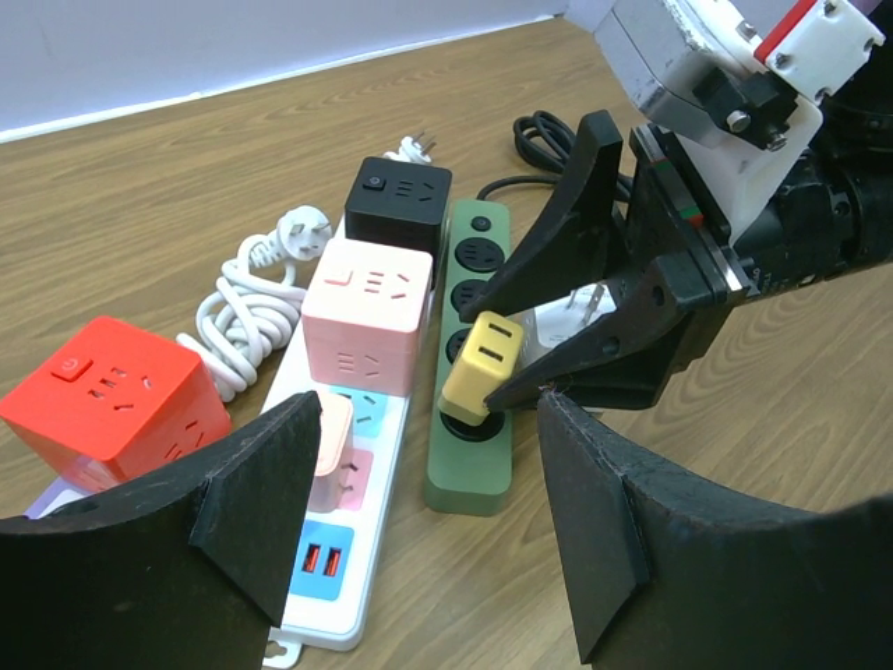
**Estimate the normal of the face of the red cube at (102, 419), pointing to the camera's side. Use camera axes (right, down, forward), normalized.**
(0.11, -0.63, -0.77)

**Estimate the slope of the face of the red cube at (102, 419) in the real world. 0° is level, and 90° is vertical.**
1 degree

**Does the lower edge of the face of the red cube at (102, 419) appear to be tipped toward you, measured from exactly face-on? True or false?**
True

